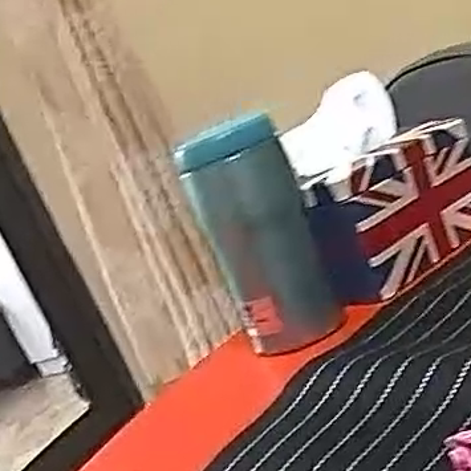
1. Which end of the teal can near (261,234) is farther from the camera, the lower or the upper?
lower
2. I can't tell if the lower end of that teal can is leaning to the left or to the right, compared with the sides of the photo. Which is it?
right
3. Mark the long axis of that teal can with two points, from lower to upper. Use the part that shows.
(304,346) and (218,124)
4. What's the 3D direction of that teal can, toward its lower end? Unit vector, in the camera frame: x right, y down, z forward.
(0.37, 0.92, 0.15)
